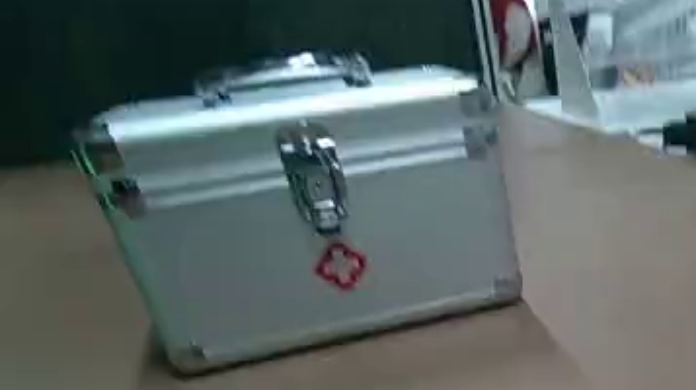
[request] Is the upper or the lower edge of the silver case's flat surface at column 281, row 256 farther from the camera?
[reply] The lower edge.
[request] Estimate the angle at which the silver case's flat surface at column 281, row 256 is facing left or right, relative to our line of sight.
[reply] 0 deg.
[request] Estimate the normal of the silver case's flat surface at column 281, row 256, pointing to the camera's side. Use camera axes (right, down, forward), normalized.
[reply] [0.08, 0.17, -0.98]
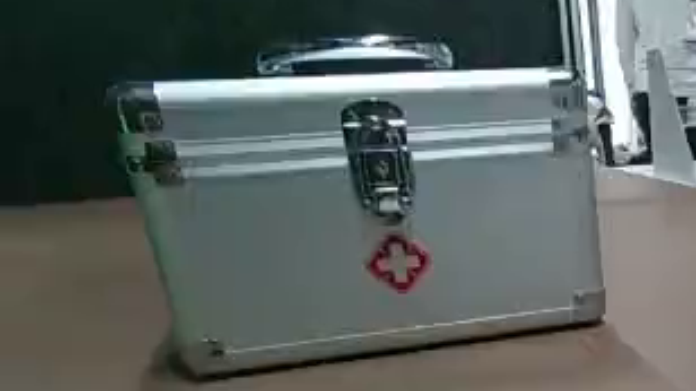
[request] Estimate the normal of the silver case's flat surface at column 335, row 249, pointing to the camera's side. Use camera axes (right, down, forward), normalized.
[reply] [0.01, 0.10, -1.00]
